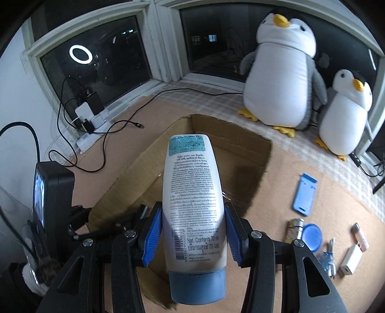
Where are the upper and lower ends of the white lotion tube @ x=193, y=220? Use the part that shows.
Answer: x=186, y=134 and x=200, y=304
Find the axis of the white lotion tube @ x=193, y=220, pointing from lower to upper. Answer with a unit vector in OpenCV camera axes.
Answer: [-0.08, -0.87, 0.49]
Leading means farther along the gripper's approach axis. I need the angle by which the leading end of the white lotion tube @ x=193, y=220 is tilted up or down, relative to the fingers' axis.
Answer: 50 deg up
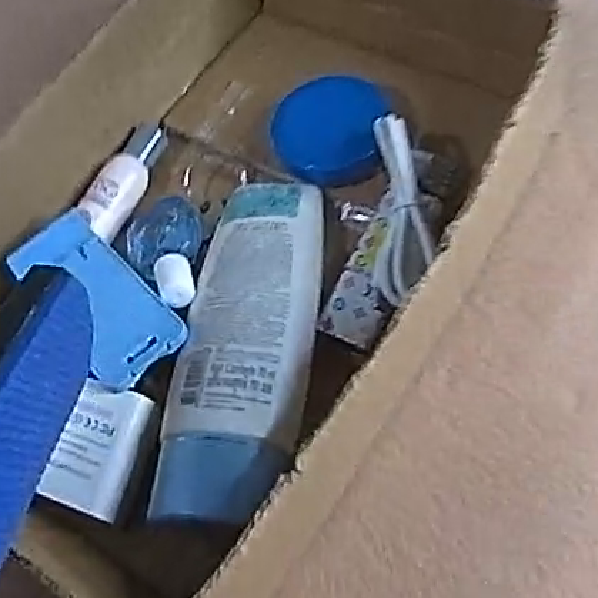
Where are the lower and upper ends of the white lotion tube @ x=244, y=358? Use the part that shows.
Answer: x=205, y=535 and x=285, y=179
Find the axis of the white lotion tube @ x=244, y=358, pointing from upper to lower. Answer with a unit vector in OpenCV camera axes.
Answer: [-0.16, 0.83, -0.54]
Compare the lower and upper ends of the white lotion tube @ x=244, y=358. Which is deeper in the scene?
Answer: Upper
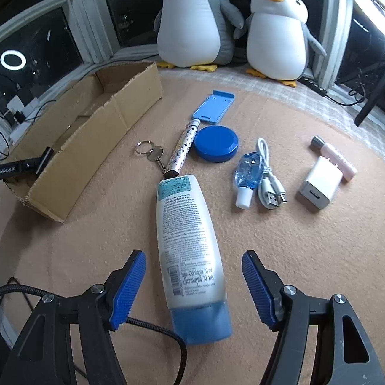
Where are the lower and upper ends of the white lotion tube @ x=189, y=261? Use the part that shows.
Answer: x=205, y=344 and x=175, y=176
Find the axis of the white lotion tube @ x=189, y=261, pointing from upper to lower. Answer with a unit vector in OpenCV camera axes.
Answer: [0.17, 0.81, -0.56]
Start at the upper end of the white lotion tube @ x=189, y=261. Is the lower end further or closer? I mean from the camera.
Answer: Closer
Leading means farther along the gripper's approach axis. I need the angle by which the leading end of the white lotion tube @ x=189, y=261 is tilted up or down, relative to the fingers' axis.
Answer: 45 deg up
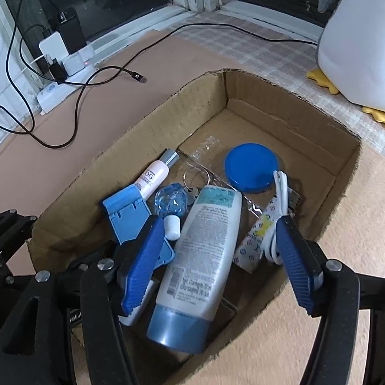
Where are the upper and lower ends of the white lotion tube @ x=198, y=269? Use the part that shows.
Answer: x=224, y=187 and x=171, y=350
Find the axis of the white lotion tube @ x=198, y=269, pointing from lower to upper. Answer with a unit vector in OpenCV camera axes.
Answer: [0.32, -0.82, 0.48]
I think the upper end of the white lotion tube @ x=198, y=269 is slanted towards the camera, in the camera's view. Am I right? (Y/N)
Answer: N
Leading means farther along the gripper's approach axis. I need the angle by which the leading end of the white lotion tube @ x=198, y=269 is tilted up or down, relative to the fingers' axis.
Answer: 35 deg up
